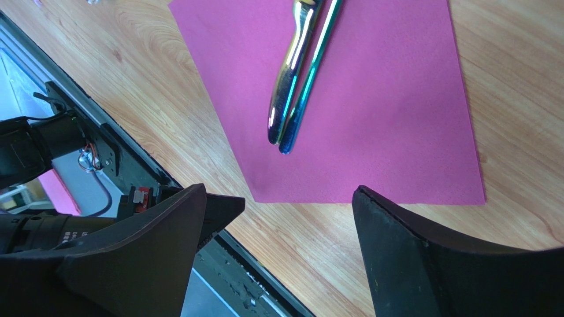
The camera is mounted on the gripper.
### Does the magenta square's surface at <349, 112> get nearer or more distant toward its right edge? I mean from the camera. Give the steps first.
Normal (right, down, forward): x=-0.56, y=0.43, z=-0.70
Result: Nearer.

